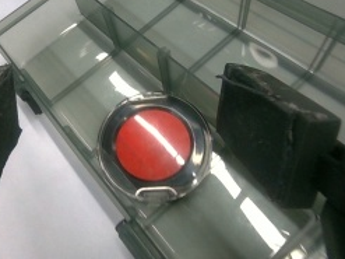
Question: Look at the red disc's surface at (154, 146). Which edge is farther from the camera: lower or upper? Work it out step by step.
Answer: Normal (right, down, forward): (-0.03, -0.37, -0.93)
Result: the upper edge

